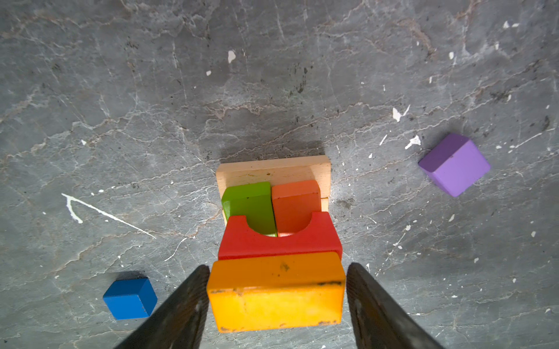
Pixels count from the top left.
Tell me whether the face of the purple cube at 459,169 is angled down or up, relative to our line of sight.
Down
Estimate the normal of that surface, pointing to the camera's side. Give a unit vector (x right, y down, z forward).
(0.03, 0.43, -0.90)
